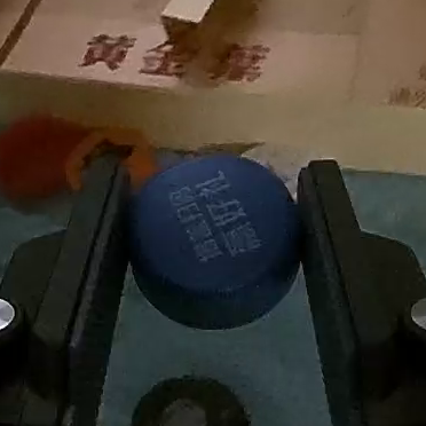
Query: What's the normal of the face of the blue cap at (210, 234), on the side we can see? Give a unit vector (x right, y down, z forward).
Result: x=0.02, y=-0.47, z=-0.88
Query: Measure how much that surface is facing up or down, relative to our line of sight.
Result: 26 degrees up
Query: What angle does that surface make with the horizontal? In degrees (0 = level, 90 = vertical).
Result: 12 degrees
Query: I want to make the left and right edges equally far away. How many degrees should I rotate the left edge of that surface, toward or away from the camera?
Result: Turn it 1 degree away from the camera
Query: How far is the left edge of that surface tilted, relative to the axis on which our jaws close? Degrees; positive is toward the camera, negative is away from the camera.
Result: 1
